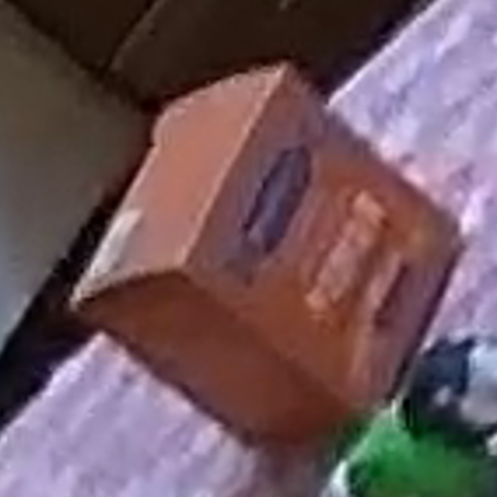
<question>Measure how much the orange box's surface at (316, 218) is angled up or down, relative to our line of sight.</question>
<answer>11° up.</answer>
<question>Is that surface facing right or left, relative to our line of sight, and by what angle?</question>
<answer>32° right.</answer>
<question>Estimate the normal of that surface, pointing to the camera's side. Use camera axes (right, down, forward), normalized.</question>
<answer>(0.49, -0.15, -0.86)</answer>
